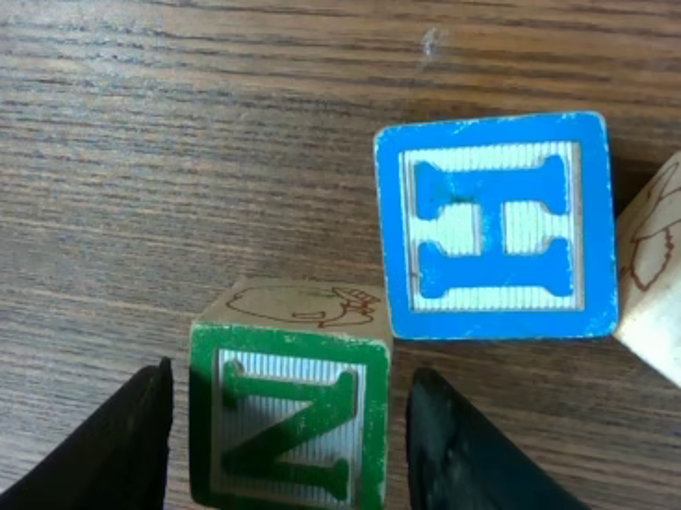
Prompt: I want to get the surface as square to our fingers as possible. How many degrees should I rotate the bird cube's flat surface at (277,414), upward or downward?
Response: Turn it 23 deg down

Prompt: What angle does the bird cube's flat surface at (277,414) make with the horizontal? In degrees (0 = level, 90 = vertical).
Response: 3 deg

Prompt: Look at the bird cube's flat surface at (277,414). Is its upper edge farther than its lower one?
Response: No

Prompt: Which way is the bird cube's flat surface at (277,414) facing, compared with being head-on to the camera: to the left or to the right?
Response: Left

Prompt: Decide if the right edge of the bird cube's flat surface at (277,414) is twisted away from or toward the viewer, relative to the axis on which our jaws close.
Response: Toward

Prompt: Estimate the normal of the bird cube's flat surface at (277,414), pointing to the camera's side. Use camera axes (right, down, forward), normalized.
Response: [-0.13, 0.16, -0.98]

